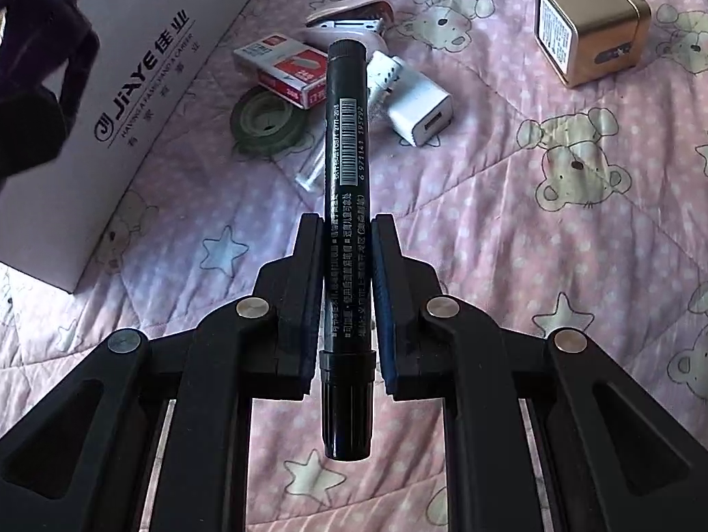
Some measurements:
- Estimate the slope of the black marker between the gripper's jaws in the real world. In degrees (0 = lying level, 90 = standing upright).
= 7 degrees
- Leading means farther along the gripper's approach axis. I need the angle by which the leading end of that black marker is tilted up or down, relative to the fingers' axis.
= Up by 48 degrees
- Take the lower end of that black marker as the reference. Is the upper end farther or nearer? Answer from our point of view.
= Farther
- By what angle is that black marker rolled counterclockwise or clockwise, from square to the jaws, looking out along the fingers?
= 0 degrees
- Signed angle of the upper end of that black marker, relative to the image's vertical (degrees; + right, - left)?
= 0
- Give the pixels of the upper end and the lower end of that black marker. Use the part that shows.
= (347, 41) and (346, 461)
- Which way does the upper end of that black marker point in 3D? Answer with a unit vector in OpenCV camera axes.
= (0.00, -0.99, 0.13)
